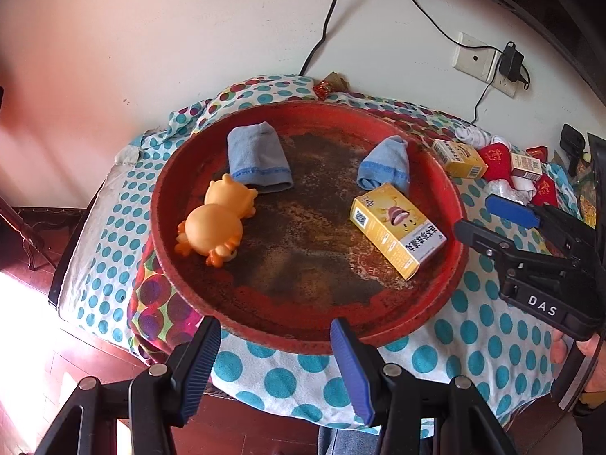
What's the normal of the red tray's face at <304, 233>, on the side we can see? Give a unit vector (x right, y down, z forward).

(0.06, -0.58, -0.81)

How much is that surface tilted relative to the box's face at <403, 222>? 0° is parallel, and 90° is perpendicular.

1 degree

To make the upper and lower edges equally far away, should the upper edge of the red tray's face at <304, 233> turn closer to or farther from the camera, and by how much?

Turn it 34 degrees closer to the camera

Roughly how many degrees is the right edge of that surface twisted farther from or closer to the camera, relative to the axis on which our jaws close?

3 degrees closer to the camera

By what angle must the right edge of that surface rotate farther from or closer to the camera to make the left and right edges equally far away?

Turn it 4 degrees closer to the camera

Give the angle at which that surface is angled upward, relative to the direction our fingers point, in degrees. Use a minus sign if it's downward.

45

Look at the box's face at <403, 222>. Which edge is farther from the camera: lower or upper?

The upper edge

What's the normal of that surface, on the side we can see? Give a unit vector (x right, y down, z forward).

(0.05, -0.60, -0.80)

